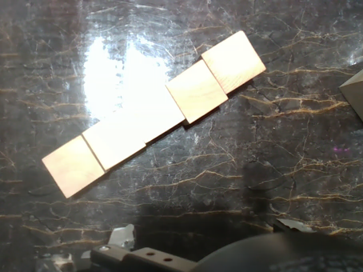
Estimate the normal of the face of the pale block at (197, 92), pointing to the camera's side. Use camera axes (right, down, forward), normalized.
[0.09, -0.02, -1.00]
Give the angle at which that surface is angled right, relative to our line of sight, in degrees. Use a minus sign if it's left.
8
